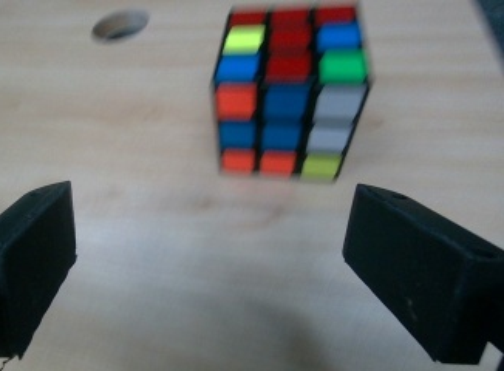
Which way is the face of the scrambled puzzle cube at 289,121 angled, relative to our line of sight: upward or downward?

downward

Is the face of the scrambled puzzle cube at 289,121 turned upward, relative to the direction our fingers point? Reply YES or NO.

NO

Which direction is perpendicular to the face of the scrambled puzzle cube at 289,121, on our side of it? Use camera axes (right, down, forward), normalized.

(-0.08, 0.79, -0.61)

